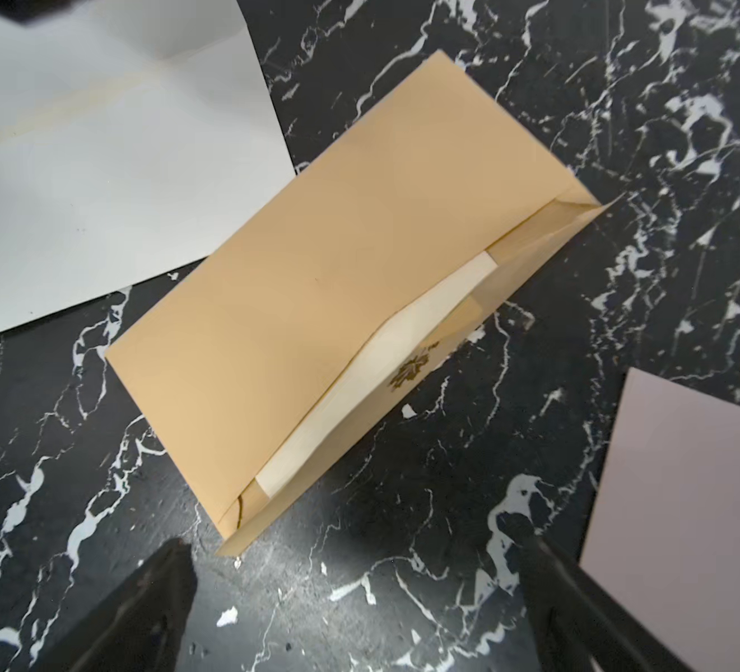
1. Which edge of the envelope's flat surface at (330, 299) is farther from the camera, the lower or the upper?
The upper edge.
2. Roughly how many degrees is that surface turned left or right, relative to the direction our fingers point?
Left by 5 degrees.
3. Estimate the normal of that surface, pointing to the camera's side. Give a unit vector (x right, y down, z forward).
[-0.05, -0.19, -0.98]
